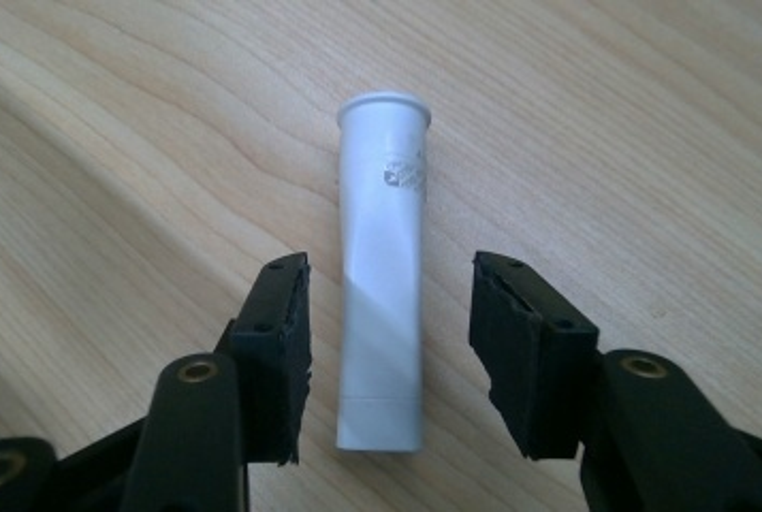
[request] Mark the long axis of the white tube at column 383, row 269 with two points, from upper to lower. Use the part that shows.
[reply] column 384, row 92 and column 382, row 450
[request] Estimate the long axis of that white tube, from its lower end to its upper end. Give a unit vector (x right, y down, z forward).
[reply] (0.01, -0.98, 0.18)
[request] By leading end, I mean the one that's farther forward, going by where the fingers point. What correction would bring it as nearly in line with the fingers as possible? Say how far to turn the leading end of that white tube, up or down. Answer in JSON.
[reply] {"turn": "down", "degrees": 62}
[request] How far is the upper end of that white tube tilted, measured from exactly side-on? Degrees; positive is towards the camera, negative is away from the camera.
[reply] -10
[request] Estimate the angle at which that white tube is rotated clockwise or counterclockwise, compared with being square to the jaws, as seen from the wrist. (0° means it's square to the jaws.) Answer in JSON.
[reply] {"direction": "clockwise", "degrees": 1}
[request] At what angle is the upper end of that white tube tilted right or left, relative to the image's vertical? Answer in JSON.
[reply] {"direction": "none", "degrees": 0}
